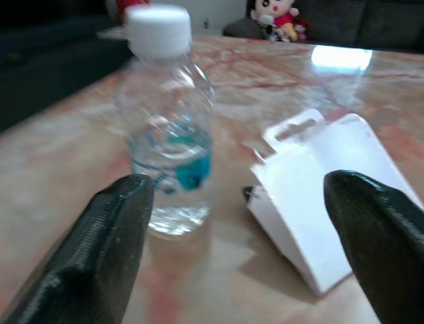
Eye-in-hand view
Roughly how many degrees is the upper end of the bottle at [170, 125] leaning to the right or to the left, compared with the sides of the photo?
10° left

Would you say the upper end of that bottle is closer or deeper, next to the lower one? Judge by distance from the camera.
closer

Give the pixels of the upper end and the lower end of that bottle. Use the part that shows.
[149, 4] and [188, 233]

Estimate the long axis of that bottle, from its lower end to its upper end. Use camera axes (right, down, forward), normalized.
(-0.09, -0.87, -0.48)

